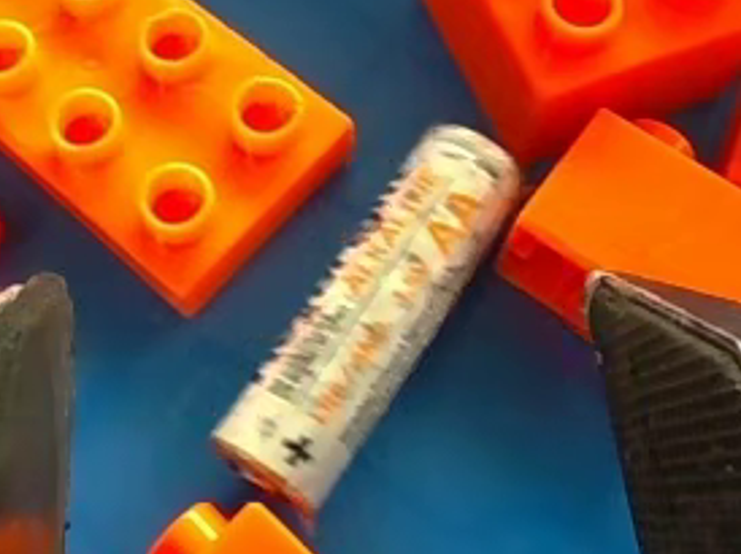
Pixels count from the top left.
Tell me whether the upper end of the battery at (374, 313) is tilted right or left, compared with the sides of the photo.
right
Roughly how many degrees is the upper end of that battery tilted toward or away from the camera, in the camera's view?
17 degrees away
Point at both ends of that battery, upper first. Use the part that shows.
(491, 141) and (255, 484)
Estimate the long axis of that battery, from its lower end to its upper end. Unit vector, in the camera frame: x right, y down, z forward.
(0.54, -0.78, 0.31)
